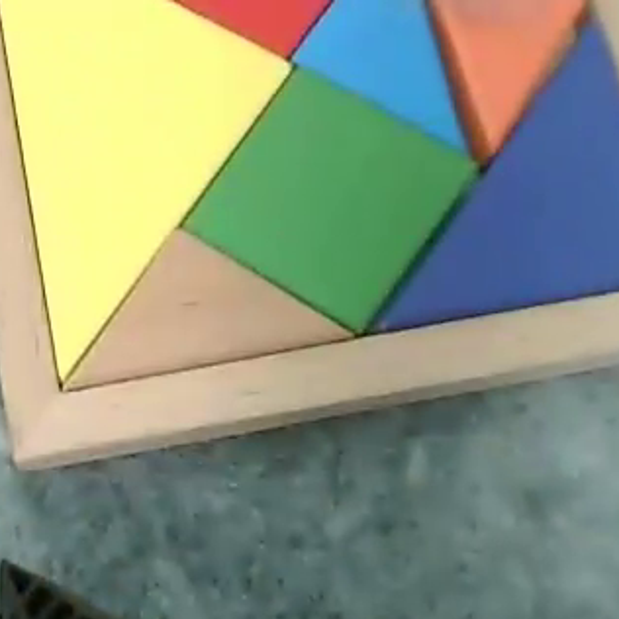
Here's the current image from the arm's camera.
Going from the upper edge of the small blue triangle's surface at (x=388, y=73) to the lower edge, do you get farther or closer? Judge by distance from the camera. Closer.
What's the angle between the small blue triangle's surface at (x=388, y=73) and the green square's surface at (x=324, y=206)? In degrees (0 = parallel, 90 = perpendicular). 1 deg.
